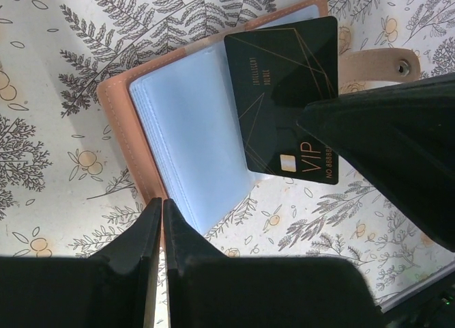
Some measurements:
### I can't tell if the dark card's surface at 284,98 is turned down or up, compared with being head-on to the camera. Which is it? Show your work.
Normal (right, down, forward): (-0.51, 0.45, -0.73)
Result: down

